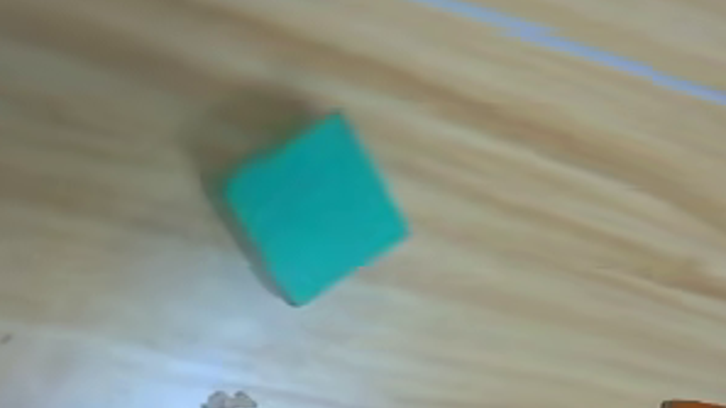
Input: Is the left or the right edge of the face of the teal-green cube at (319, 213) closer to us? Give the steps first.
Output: Normal (right, down, forward): x=0.27, y=0.05, z=-0.96
Result: Left
